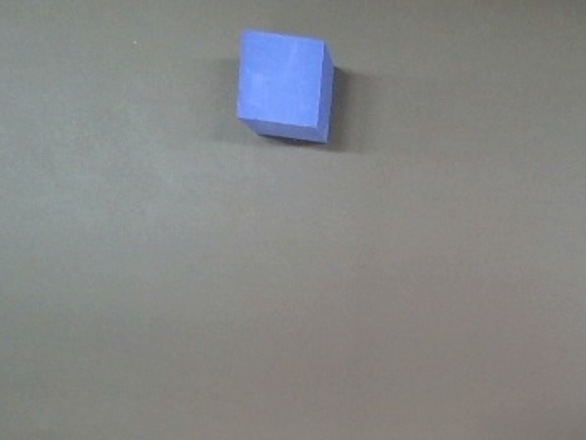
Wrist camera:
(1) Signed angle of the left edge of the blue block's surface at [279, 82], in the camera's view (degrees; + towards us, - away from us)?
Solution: -10
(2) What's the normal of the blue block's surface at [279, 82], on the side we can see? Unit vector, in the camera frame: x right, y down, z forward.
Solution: [-0.15, -0.07, -0.99]
